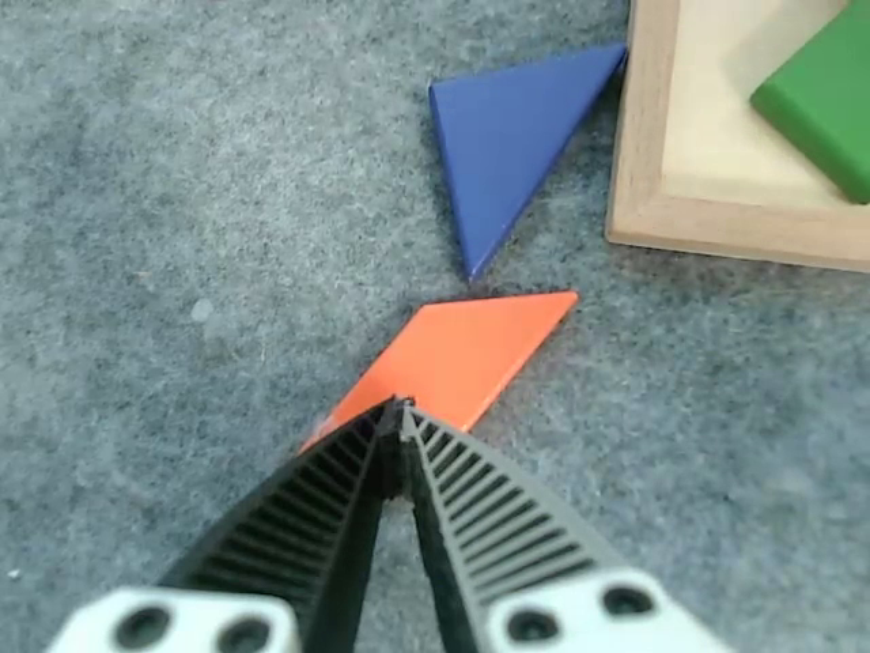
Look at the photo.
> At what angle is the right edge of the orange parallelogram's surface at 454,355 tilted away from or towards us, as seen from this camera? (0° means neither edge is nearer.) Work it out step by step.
Normal (right, down, forward): (-0.12, -0.17, -0.98)
Result: 5 degrees towards us
